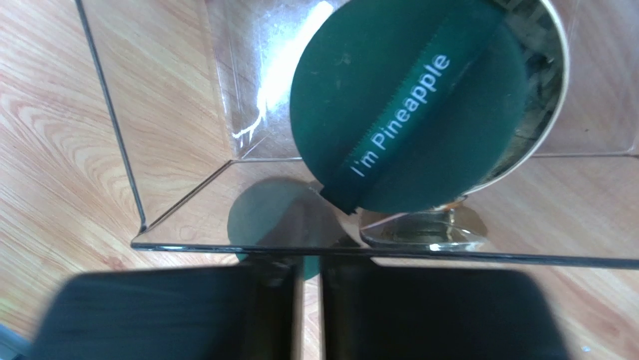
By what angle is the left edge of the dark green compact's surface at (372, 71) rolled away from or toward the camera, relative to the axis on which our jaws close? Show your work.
Normal (right, down, forward): [-0.17, 0.32, -0.93]
Line between the fingertips: [1.00, -0.01, 0.00]
Result: away by 10°
